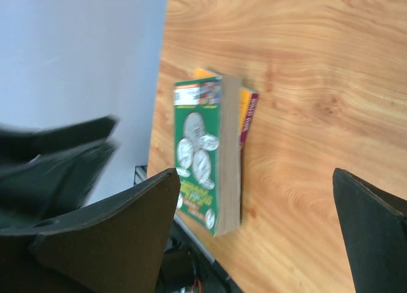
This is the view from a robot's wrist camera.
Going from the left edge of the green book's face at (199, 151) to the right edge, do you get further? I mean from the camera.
no
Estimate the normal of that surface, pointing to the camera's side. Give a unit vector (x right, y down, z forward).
x=-0.86, y=0.05, z=-0.51
